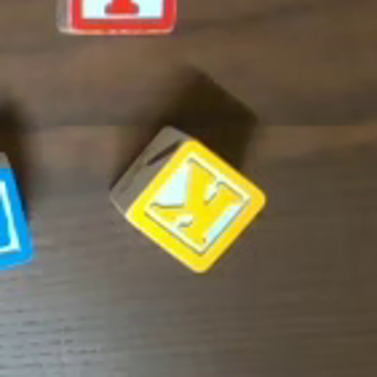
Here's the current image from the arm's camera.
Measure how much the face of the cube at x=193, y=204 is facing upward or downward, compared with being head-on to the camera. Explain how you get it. Normal (right, down, forward): [0.25, 0.18, -0.95]
Result: 12 deg down
